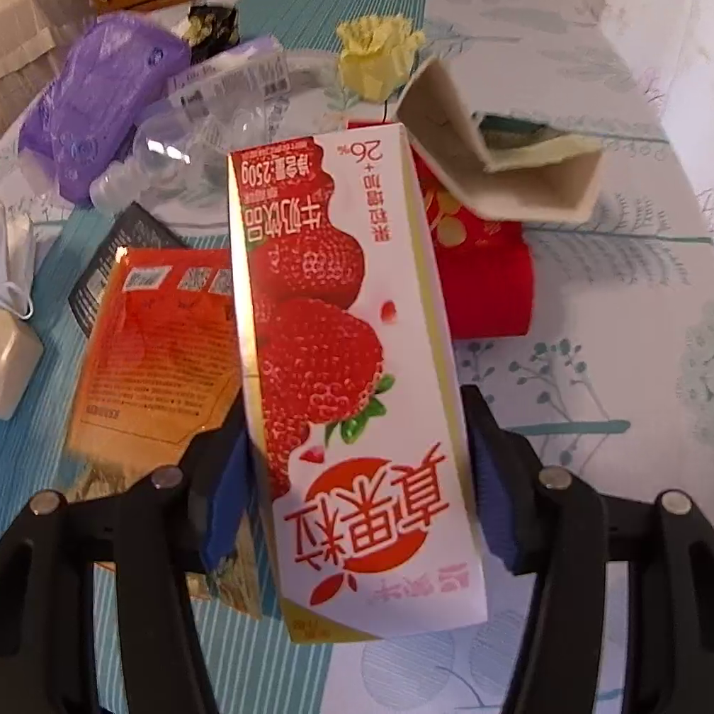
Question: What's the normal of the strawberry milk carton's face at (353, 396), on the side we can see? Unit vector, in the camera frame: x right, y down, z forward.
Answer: x=-0.07, y=-0.07, z=-0.99

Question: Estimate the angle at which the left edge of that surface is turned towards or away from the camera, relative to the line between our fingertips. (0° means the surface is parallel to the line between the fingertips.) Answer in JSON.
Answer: {"direction": "away", "degrees": 4}

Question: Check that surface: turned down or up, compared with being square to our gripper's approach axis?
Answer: up

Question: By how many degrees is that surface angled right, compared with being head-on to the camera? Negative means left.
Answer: -4

